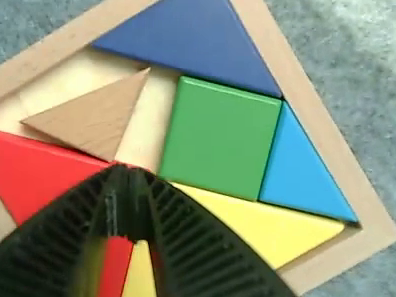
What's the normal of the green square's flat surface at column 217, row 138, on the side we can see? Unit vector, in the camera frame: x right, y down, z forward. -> x=0.05, y=0.18, z=-0.98
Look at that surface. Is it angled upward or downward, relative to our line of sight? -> Downward.
